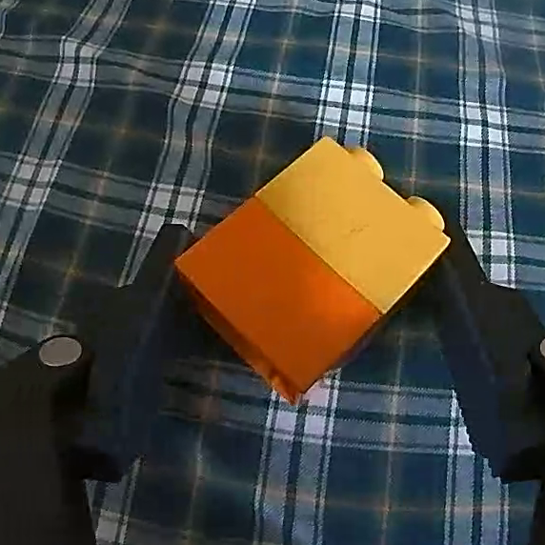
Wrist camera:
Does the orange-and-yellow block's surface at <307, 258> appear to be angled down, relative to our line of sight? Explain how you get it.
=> Normal (right, down, forward): [-0.01, -0.29, -0.96]
Result: no
